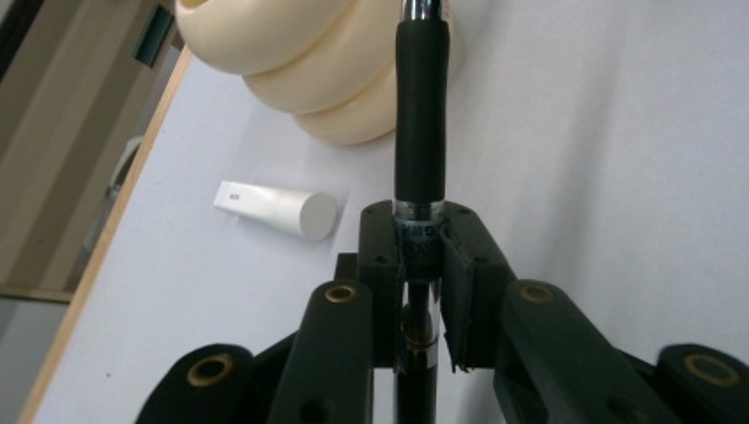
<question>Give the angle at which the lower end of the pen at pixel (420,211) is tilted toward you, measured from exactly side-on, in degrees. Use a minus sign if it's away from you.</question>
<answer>-12</answer>
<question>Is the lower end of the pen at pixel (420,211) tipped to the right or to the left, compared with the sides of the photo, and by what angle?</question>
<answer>0°</answer>
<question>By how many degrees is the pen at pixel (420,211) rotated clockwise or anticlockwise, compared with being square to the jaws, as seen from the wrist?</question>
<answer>1° anticlockwise</answer>
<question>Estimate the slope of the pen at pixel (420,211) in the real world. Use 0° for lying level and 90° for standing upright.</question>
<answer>26°</answer>
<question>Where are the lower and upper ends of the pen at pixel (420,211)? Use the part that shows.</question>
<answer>(419,422) and (421,0)</answer>
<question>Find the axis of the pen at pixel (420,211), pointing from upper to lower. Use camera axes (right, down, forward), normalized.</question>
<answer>[0.01, 0.99, 0.16]</answer>
